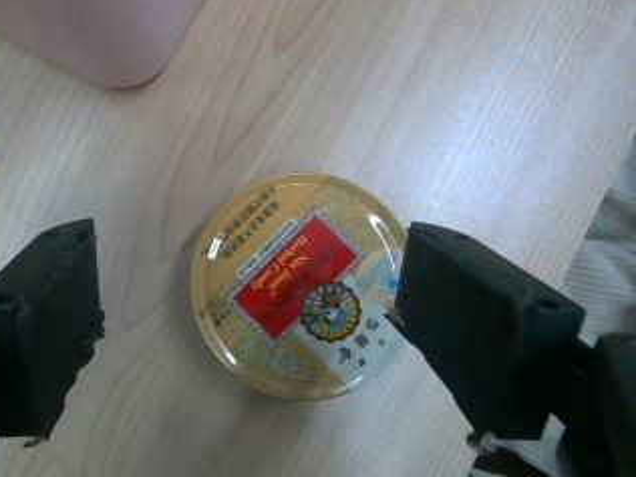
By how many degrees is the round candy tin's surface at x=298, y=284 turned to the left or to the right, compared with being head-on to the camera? To the right by 7°.
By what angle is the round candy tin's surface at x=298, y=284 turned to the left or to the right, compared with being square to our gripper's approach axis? To the left by 5°.
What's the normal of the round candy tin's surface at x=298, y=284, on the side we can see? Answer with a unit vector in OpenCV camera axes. (0.17, -0.09, -0.98)
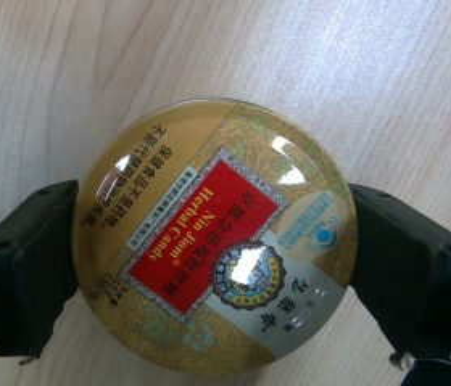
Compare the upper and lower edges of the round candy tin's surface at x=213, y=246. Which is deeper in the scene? The lower edge.
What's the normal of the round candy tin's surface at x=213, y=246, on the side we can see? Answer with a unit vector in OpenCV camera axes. (0.11, 0.16, -0.98)
